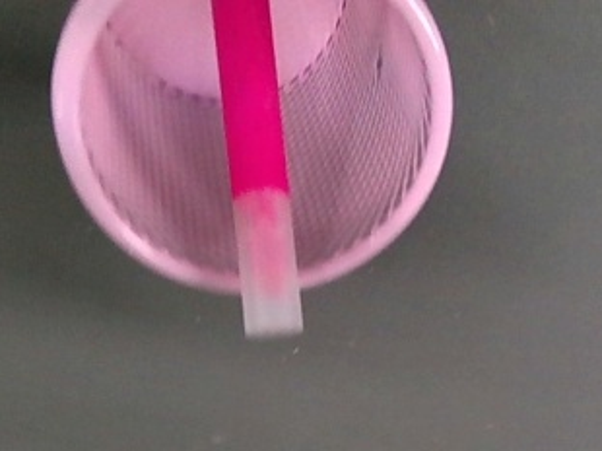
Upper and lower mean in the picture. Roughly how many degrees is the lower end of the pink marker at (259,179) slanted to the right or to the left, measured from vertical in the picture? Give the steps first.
Ends: lower (274,335); upper (241,0)
Result: Right by 6 deg
